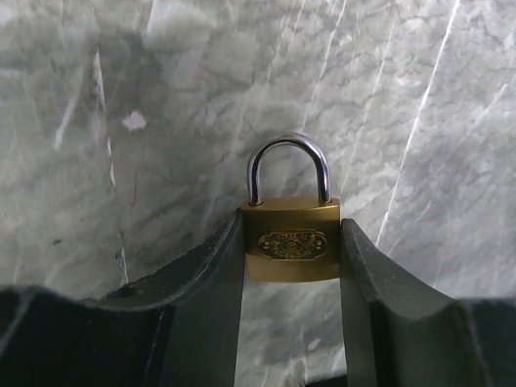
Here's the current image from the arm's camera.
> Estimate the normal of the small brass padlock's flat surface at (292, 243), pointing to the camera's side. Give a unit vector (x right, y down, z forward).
[-0.10, 0.34, -0.94]
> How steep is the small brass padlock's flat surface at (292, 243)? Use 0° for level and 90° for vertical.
37°
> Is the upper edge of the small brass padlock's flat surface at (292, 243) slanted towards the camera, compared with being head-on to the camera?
yes
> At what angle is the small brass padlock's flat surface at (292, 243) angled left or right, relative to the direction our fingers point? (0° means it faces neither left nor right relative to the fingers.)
right by 3°
